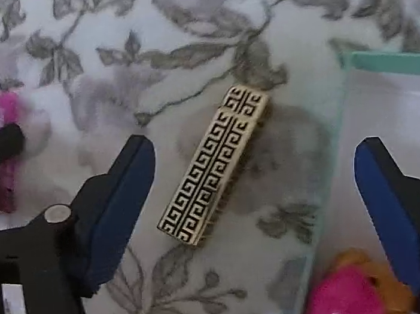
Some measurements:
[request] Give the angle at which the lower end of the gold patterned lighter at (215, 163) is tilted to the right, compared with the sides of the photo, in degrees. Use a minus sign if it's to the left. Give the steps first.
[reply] Ends: lower (178, 240); upper (251, 86)
Result: -26
